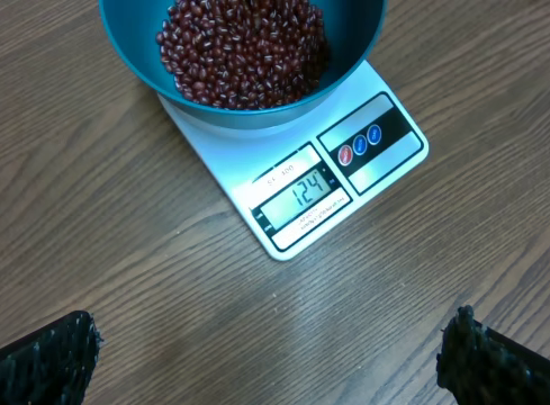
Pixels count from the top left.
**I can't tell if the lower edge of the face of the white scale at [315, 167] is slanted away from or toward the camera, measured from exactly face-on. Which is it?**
toward

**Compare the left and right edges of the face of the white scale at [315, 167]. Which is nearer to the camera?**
left

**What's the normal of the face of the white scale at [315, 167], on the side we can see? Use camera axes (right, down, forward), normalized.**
x=0.07, y=-0.12, z=-0.99

